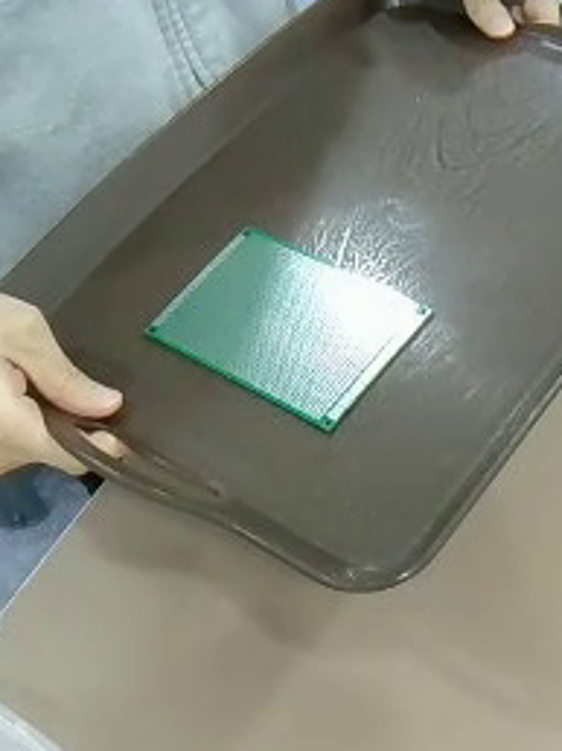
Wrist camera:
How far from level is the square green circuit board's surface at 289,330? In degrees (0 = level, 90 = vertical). 4 deg
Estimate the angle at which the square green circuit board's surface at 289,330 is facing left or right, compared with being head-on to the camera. Left by 16 deg
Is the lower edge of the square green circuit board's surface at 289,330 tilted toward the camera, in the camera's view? Yes
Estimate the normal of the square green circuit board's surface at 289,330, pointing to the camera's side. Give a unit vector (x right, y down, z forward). (-0.23, -0.61, -0.76)
